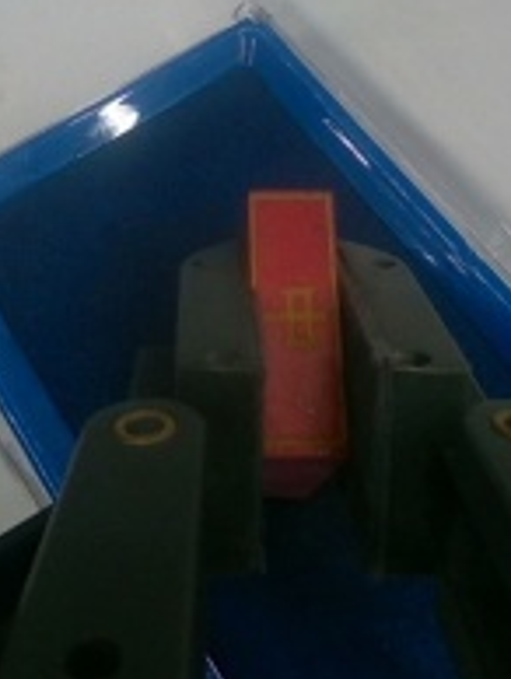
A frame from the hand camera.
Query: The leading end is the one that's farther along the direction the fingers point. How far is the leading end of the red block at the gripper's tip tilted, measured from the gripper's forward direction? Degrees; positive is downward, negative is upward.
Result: -48
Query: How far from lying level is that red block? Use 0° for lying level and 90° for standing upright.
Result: 0 degrees
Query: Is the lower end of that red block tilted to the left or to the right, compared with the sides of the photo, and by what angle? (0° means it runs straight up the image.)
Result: right by 4 degrees
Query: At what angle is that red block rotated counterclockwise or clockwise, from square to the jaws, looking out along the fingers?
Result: CCW by 2 degrees
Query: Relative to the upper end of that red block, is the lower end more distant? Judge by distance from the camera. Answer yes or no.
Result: no
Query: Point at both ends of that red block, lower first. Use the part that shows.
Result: (310, 495) and (288, 192)
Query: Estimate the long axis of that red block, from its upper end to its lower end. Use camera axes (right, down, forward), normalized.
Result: x=0.04, y=0.95, z=-0.31
